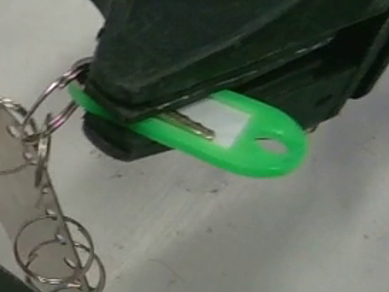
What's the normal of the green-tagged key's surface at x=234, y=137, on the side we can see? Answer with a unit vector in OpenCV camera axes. [0.22, -0.68, -0.70]
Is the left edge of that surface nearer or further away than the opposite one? nearer
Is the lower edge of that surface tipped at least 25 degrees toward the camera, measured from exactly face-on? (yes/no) yes
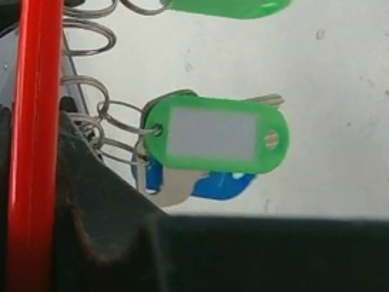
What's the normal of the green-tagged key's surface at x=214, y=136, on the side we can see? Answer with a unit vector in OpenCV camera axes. [0.30, 0.03, -0.95]
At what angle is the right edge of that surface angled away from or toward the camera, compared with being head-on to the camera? 19 degrees away from the camera
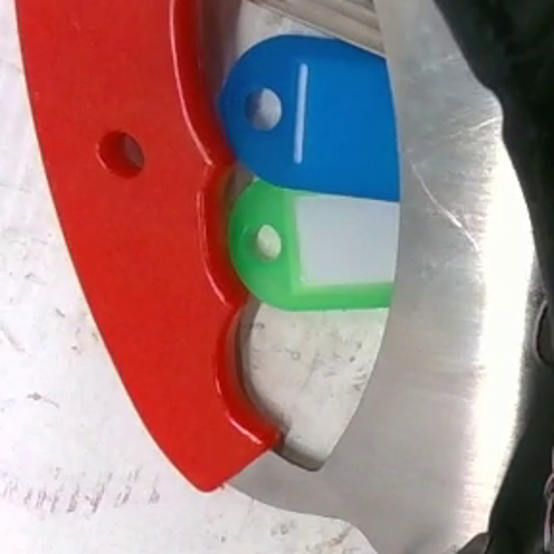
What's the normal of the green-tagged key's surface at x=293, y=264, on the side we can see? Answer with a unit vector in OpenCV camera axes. [-0.37, 0.19, -0.91]
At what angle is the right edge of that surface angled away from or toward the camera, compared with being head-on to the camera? 21 degrees toward the camera
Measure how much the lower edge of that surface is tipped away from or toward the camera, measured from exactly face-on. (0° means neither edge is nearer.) 11 degrees away from the camera
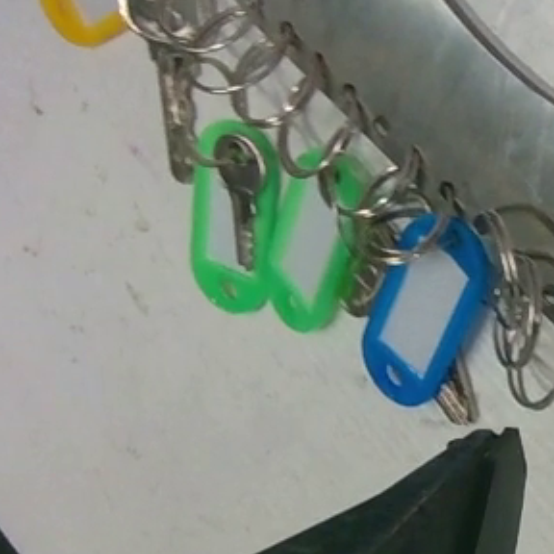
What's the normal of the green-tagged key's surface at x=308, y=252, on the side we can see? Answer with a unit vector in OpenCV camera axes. [-0.76, 0.22, -0.61]
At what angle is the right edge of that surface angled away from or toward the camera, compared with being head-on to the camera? 49 degrees toward the camera
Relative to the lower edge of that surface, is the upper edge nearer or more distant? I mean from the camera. nearer
